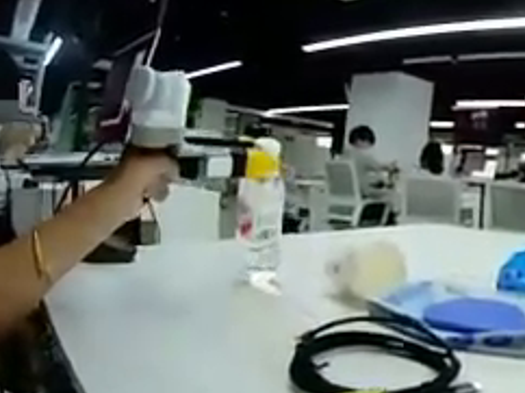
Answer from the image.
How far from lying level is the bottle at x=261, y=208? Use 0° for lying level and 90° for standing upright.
77°
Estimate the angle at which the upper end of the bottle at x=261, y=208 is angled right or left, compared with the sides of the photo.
0°
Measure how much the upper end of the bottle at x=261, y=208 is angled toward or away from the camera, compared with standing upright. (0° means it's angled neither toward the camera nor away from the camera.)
13° toward the camera
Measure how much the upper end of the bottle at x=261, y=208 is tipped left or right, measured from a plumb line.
1° left
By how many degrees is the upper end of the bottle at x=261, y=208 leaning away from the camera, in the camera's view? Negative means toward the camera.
-18
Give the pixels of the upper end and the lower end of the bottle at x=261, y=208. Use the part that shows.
x=264, y=137 and x=263, y=278
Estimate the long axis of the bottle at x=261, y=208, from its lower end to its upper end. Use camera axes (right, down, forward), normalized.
x=0.02, y=-0.96, z=-0.28
